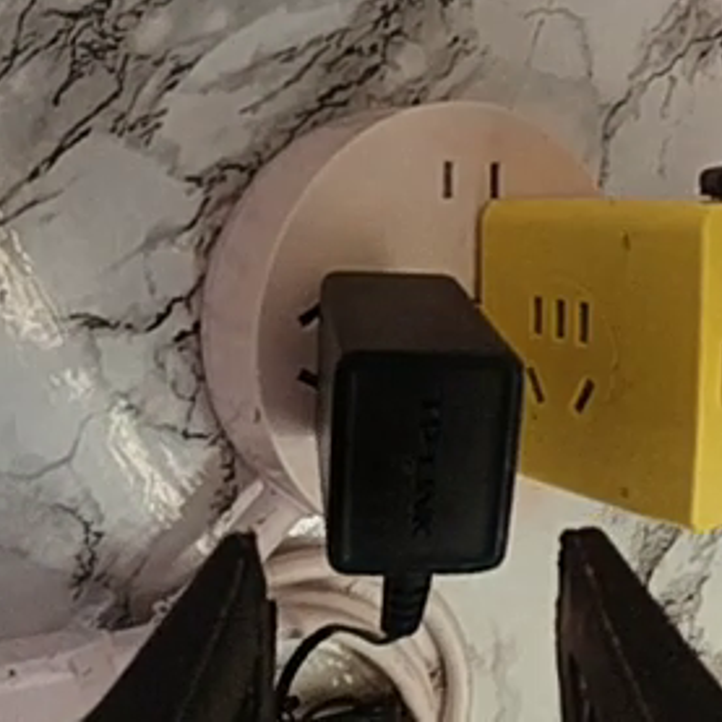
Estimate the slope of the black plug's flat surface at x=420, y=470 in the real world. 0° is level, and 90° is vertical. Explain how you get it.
Normal (right, down, forward): [0.05, 0.25, -0.97]
Up: [0.48, 0.11, -0.87]
Result: 27°
